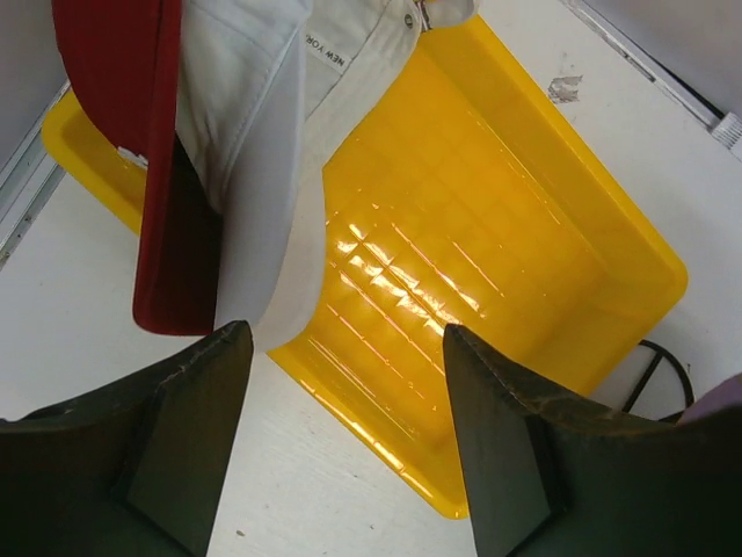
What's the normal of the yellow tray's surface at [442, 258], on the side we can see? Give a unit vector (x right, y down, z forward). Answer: [0.14, 0.10, -0.99]
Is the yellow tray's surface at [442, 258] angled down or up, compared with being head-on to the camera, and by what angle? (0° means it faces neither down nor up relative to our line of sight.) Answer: 4° down.
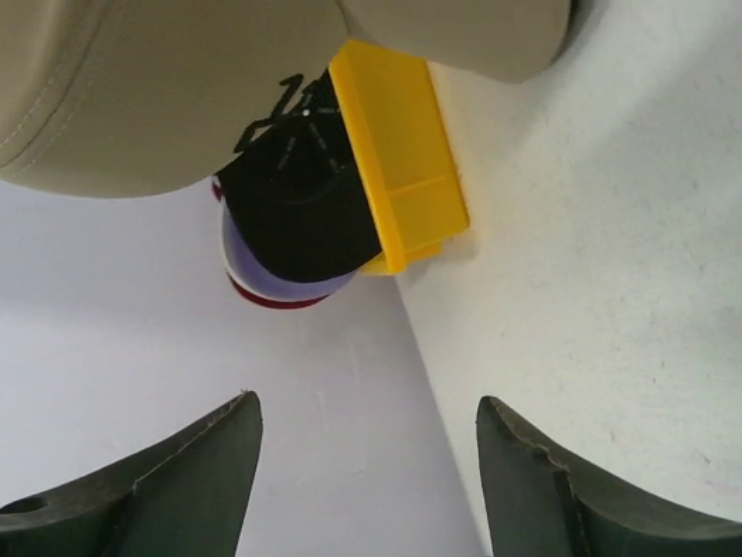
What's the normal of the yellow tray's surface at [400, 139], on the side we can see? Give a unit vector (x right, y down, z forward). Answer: [0.33, -0.08, -0.94]
